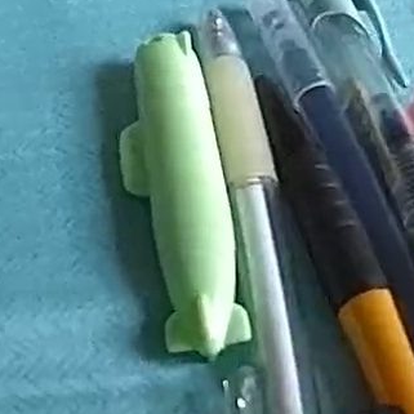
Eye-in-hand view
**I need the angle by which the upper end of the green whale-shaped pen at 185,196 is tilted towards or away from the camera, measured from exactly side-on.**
34 deg away

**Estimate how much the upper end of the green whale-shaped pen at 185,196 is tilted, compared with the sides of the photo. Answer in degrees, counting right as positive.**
-10

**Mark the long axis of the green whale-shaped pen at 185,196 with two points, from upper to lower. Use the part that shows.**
155,33 and 211,360

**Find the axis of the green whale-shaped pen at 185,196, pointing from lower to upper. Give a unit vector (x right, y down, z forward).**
[-0.16, -0.84, 0.52]

